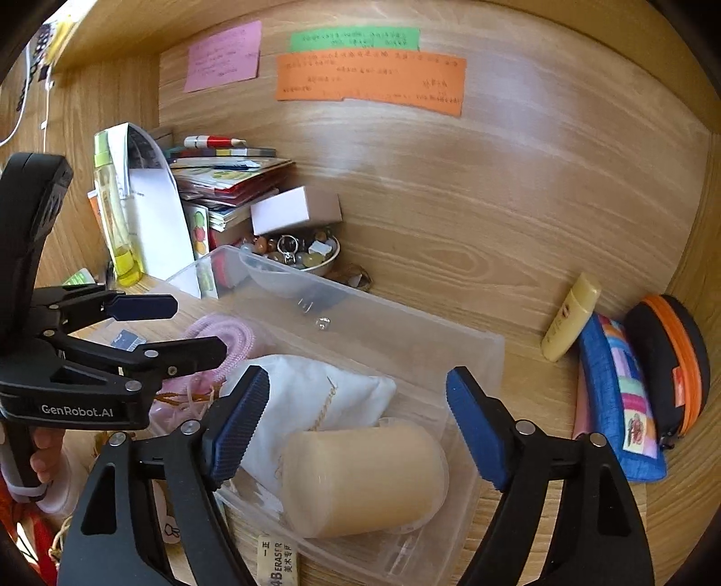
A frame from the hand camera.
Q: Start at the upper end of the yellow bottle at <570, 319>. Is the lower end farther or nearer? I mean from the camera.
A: Farther.
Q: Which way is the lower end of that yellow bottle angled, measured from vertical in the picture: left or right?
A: Left.
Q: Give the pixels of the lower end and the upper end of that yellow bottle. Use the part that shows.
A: <545, 358> and <592, 277>
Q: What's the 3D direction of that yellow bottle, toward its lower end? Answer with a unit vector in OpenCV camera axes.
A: (-0.08, 0.81, 0.58)
